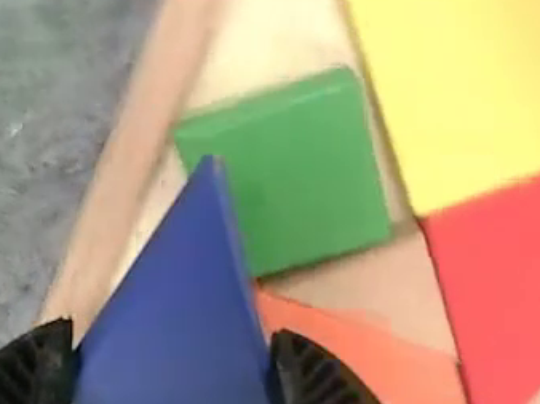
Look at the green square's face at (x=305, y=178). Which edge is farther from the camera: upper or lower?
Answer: Lower
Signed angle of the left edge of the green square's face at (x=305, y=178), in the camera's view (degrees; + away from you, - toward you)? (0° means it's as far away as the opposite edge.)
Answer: -13
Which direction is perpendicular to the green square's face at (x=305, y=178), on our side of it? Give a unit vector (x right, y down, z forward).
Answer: [0.17, 0.40, -0.90]
